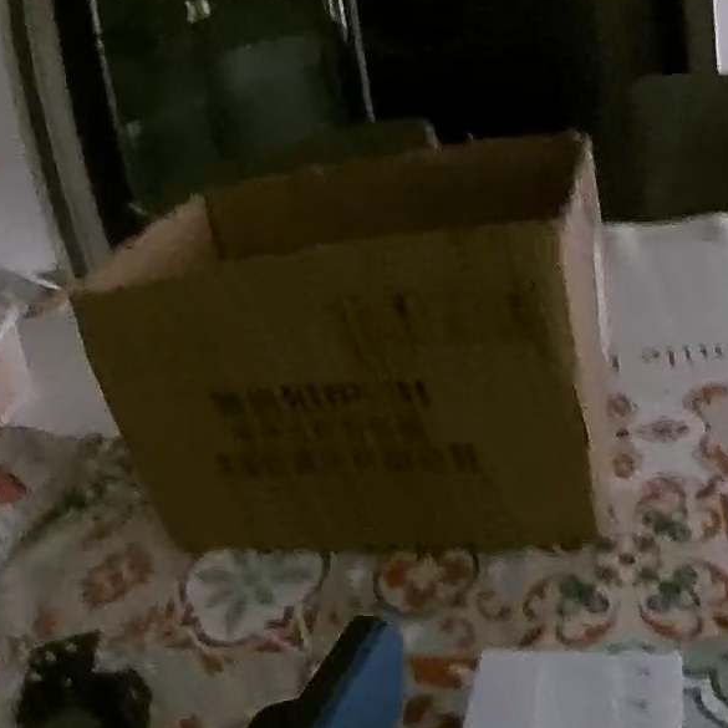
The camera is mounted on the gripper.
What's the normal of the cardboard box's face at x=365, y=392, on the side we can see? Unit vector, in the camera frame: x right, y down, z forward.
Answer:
(-0.29, 0.51, -0.81)
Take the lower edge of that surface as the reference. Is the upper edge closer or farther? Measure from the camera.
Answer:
closer
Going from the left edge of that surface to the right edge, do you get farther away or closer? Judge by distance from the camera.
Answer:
closer
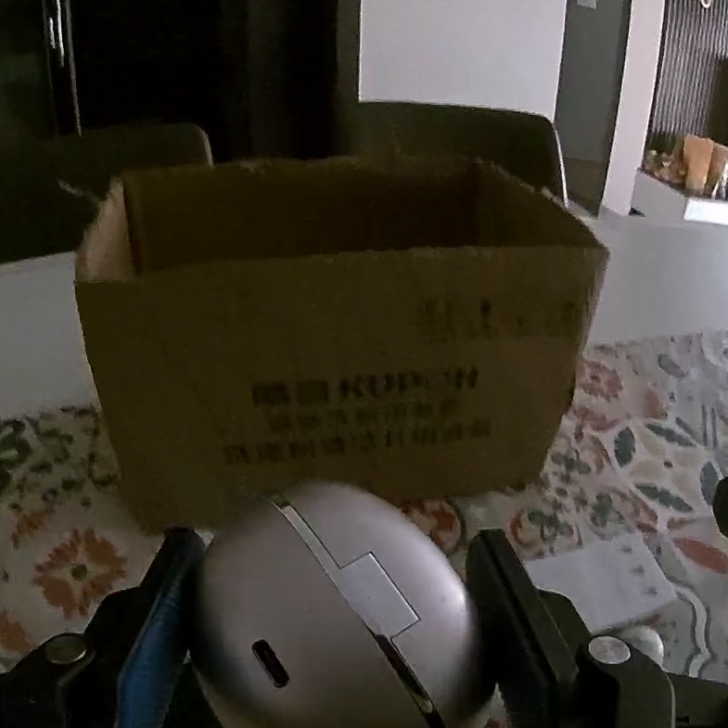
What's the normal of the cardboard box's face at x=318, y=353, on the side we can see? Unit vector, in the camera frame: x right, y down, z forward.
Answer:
(0.22, 0.59, -0.78)
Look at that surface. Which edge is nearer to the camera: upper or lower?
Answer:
the upper edge
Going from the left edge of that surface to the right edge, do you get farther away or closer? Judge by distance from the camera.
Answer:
farther away
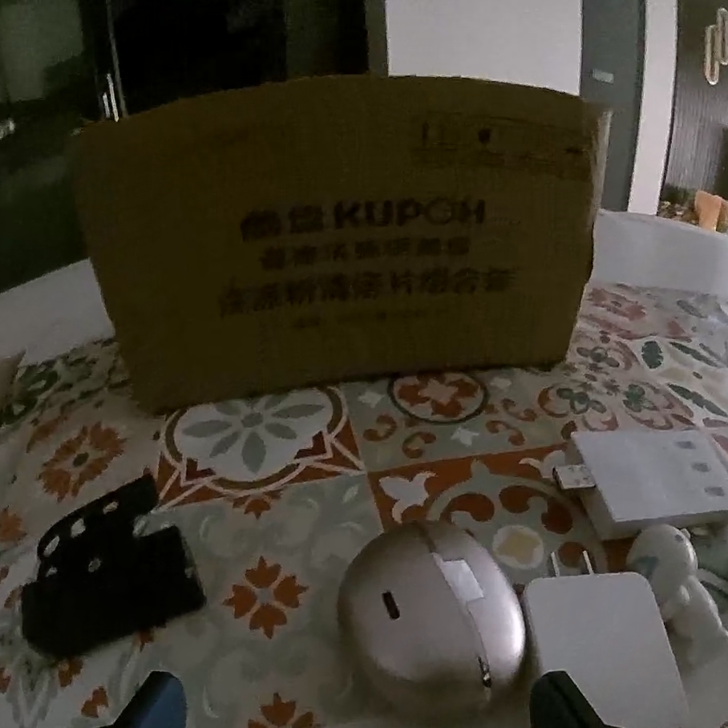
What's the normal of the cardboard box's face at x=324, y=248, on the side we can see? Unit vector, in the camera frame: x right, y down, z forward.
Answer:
(0.16, 0.54, -0.83)
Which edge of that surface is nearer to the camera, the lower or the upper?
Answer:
the upper edge
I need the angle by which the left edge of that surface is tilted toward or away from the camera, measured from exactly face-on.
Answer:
6° toward the camera
